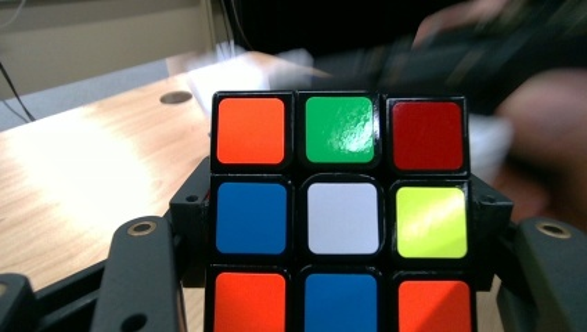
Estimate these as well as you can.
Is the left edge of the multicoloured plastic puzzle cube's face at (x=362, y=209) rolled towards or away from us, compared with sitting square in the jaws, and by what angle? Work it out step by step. Normal (right, down, forward): (-0.08, -0.02, -1.00)
Line between the fingertips: (1.00, 0.00, 0.00)
Result: 4° away
